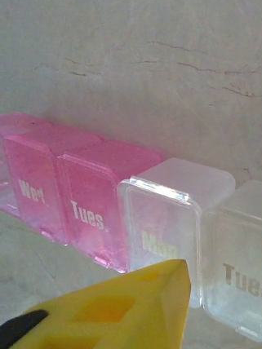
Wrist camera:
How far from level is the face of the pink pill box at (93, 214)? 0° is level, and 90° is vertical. 2°
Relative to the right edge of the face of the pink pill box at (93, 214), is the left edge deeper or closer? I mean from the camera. deeper
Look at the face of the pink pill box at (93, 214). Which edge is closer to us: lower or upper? upper
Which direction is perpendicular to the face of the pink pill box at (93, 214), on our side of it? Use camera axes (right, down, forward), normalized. [-0.69, 0.27, -0.67]
